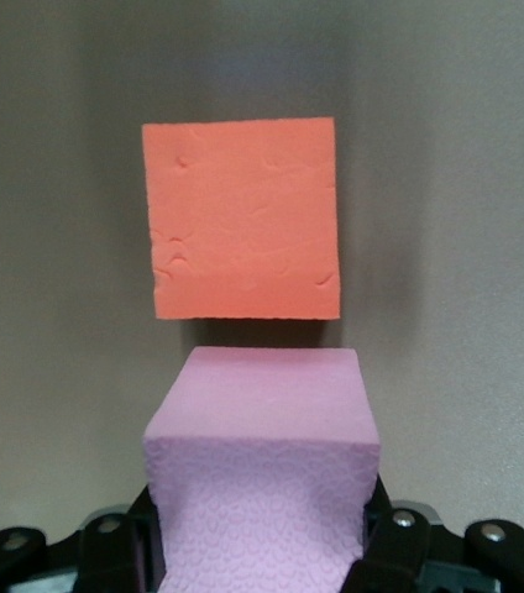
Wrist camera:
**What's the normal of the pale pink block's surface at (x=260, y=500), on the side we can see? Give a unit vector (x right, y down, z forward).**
(-0.08, 0.22, -0.97)

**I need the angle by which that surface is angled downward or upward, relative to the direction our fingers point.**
6° downward

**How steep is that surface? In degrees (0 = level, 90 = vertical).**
12°

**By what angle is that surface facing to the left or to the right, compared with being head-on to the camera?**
5° to the left

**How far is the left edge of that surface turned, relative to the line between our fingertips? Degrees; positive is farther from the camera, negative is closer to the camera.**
1

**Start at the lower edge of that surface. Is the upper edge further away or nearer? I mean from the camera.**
nearer

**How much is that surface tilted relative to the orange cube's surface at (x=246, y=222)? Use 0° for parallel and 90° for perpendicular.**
9°

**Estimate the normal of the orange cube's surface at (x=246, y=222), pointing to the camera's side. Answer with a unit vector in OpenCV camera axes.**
(-0.23, 0.15, -0.96)

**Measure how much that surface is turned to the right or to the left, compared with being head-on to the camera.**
15° to the left

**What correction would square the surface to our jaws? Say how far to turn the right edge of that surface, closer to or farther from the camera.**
turn it 9° farther from the camera

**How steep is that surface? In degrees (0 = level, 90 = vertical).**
3°

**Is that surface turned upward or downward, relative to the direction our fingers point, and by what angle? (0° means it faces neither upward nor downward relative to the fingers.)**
2° downward

